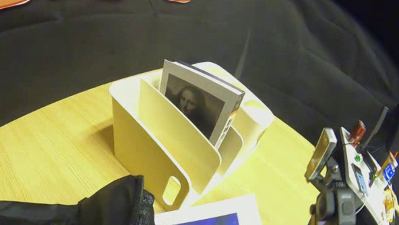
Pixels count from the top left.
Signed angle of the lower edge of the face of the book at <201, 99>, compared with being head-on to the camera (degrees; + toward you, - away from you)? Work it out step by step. Normal (right, down, forward): [-0.58, 0.24, -0.78]
Result: -14
